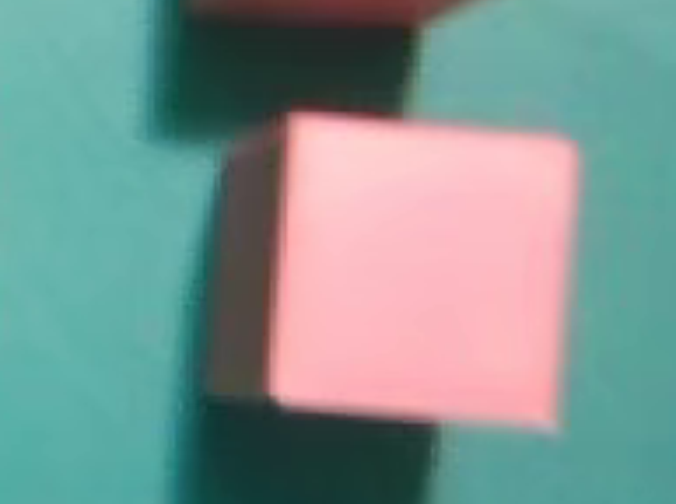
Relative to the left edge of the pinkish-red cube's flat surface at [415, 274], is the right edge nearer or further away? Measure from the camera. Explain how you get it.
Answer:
Normal (right, down, forward): x=0.30, y=-0.04, z=-0.95
Result: Further away.
